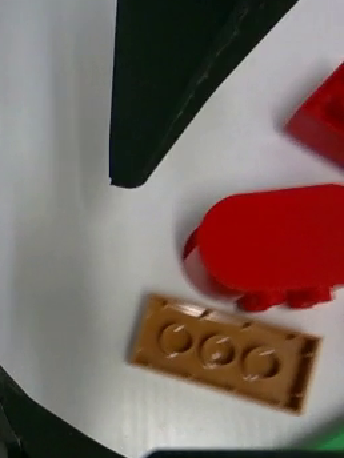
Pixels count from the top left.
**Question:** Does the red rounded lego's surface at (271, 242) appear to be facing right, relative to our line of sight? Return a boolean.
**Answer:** true

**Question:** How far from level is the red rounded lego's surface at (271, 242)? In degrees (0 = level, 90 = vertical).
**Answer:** 1°

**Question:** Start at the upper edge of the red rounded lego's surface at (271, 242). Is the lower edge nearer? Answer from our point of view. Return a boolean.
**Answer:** true

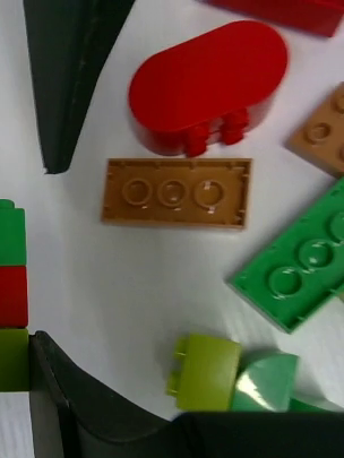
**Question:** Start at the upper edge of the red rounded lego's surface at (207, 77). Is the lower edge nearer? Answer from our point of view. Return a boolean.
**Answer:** true

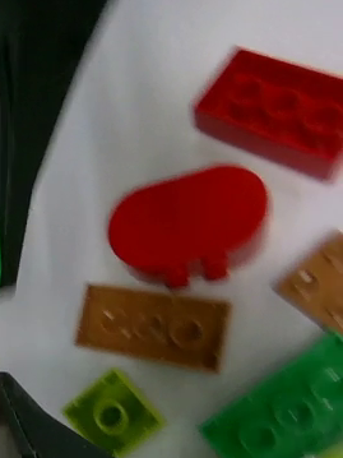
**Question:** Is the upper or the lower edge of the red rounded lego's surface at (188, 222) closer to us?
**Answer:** lower

